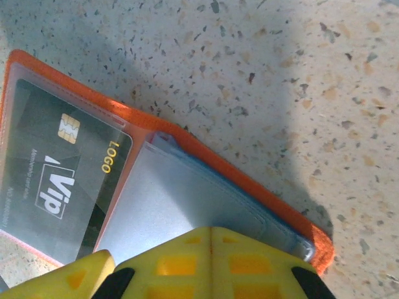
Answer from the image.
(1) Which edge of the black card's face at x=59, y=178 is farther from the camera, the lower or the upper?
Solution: lower
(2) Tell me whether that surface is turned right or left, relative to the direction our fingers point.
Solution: left
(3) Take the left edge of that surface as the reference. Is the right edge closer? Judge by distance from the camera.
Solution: yes
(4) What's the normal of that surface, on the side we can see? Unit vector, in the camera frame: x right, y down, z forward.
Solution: (-0.33, 0.31, -0.89)
